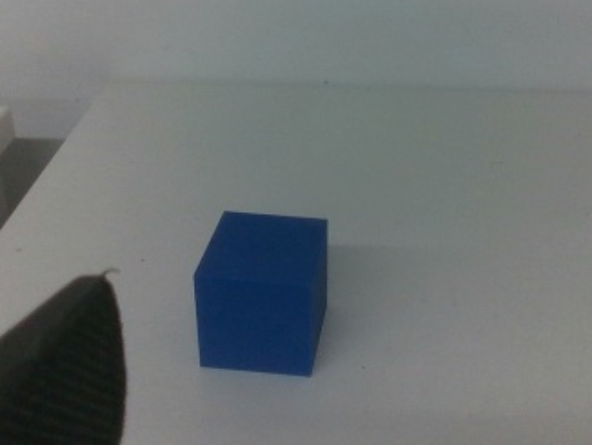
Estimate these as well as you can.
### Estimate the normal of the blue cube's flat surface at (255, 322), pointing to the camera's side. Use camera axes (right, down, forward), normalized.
(-0.16, 0.59, -0.79)

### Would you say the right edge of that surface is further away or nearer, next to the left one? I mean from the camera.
nearer

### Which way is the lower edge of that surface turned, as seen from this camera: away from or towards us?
away from us

